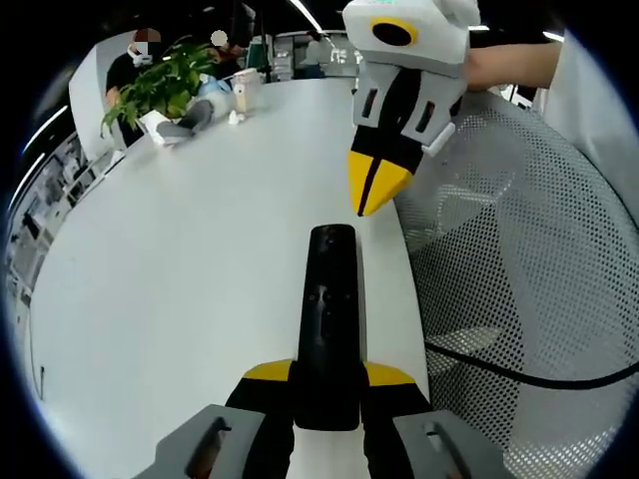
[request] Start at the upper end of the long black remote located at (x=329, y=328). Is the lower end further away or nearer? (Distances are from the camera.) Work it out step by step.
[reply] Ends: lower (x=321, y=429); upper (x=336, y=224)
Axis, upper to lower (right, down, forward): x=-0.10, y=0.80, z=-0.60
Result: nearer
